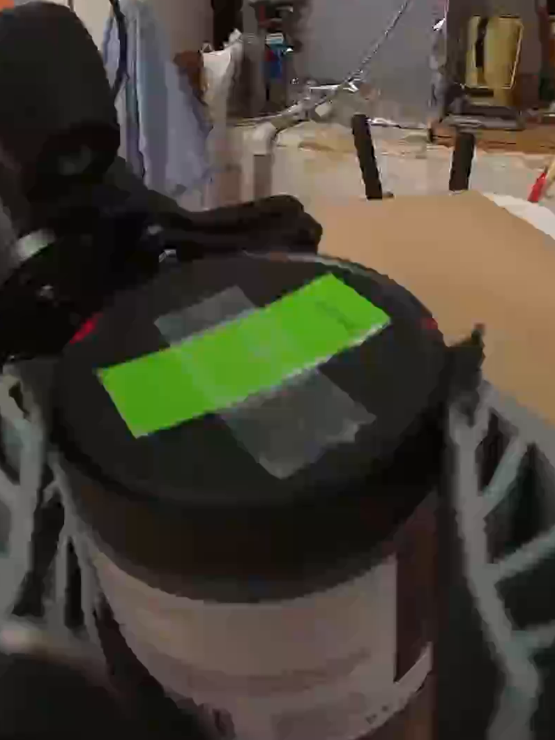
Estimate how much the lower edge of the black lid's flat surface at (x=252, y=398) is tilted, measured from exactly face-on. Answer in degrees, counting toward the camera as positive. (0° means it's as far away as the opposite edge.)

41

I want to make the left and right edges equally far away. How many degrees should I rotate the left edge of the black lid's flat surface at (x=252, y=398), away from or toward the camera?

Turn it toward the camera by 6 deg

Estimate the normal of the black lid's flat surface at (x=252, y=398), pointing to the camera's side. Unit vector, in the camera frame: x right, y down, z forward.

(-0.06, -0.68, -0.73)

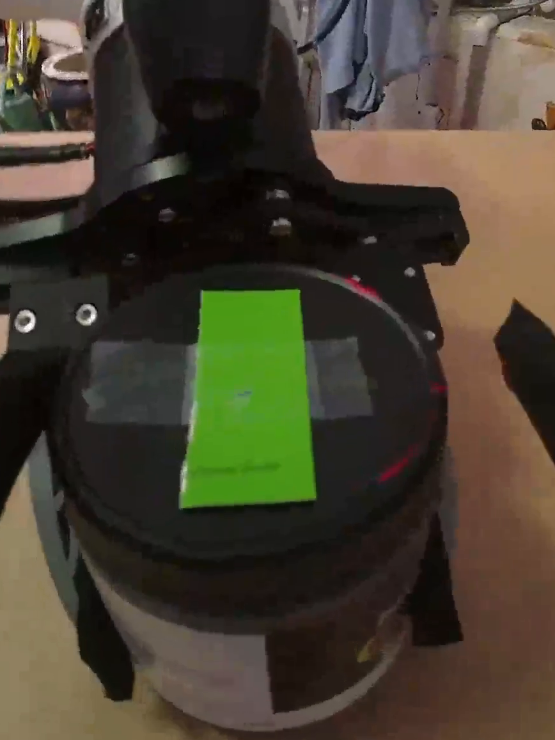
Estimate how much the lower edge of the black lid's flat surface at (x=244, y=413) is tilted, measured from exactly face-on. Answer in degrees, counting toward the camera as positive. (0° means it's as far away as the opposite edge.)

33

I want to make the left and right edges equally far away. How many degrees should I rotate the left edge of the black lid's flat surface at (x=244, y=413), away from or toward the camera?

Turn it toward the camera by 4 deg

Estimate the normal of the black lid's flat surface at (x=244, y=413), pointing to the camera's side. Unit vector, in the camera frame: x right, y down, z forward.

(-0.02, -0.60, -0.80)

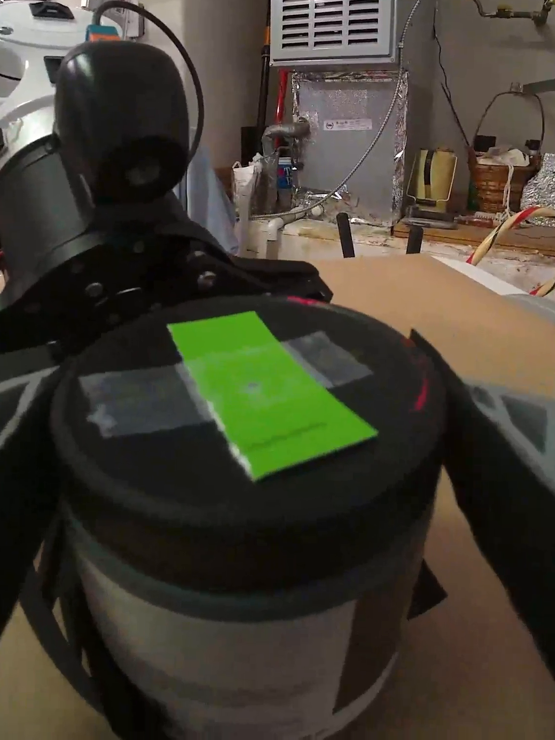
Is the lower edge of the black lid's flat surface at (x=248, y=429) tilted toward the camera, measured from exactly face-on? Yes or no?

Yes

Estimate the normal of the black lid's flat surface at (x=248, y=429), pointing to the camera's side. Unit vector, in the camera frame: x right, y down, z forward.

(0.03, -0.77, -0.63)

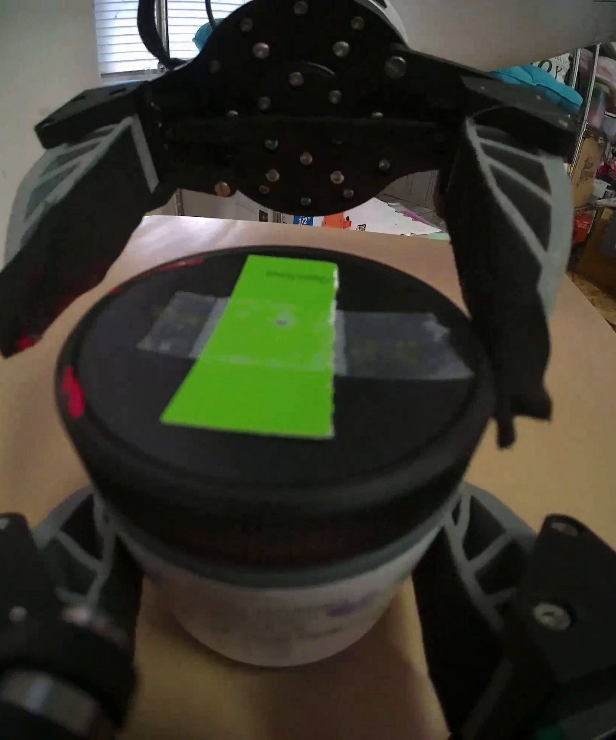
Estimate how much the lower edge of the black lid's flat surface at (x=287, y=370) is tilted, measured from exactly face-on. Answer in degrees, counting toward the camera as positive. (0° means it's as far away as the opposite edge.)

45

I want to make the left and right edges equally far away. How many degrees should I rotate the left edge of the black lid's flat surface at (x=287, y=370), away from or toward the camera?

Turn it away from the camera by 3 deg

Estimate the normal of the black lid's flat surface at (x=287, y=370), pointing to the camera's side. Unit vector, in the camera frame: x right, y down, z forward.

(0.08, -0.71, -0.70)

